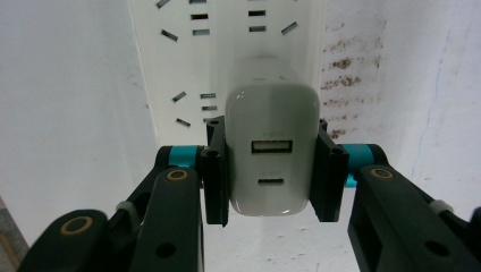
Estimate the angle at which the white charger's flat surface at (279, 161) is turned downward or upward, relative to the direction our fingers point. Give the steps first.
Normal (right, down, forward): x=0.01, y=0.36, z=-0.93
Fingers: x=-0.01, y=-0.31, z=0.95
Result: 3 deg down.

